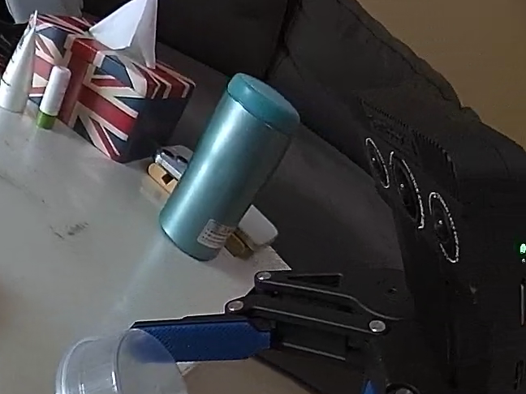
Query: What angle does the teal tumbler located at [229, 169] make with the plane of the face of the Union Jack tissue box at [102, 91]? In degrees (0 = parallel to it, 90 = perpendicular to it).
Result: 0°
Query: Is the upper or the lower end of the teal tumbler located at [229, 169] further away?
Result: Lower
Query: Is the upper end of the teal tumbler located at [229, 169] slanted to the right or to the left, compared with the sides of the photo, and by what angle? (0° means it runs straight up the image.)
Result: Right by 29°
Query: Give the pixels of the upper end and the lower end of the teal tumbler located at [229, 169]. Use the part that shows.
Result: [271, 87] and [182, 250]
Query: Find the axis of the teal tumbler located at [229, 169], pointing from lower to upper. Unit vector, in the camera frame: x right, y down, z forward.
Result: [0.55, -0.77, -0.32]
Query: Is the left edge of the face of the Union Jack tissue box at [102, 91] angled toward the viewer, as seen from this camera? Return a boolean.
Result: False
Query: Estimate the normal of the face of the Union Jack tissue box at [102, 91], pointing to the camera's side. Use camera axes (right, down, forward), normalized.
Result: [-0.30, 0.19, -0.94]
